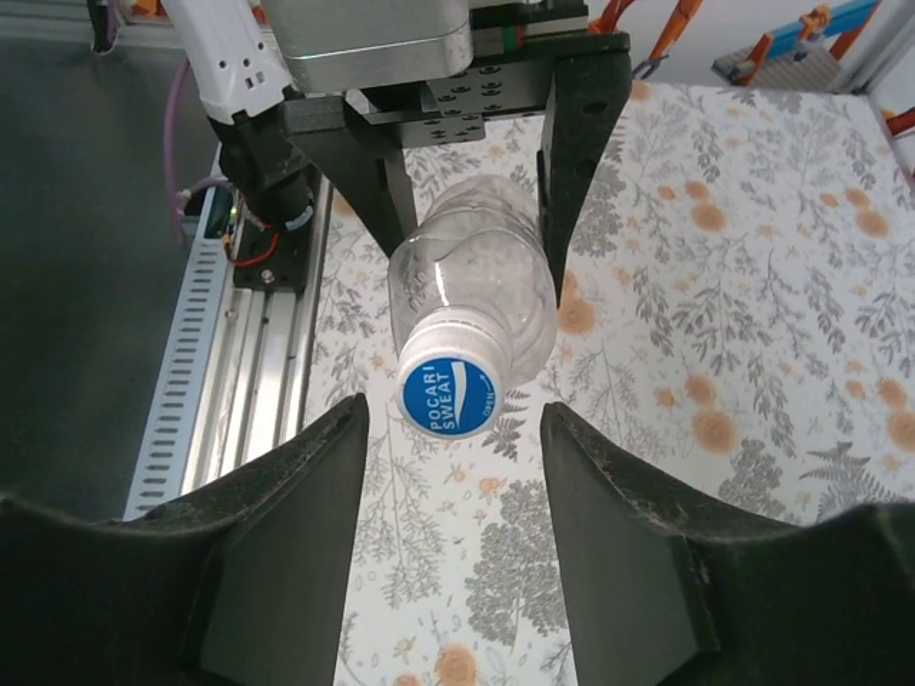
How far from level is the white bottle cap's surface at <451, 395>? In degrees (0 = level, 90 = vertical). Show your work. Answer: Normal (right, down, forward): (-0.06, 0.40, -0.92)
Up: (0.07, -0.45, -0.89)
Result: 51 deg
